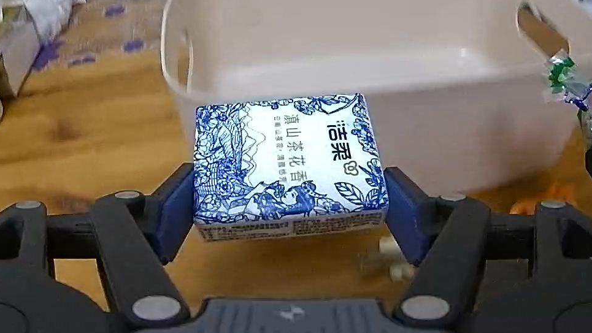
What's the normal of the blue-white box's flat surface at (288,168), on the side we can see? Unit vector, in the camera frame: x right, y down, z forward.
(0.03, -0.46, -0.89)
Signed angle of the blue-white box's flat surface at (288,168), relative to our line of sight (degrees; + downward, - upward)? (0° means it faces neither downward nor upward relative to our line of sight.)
-27
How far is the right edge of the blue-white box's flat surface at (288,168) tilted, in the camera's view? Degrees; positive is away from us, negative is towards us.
1
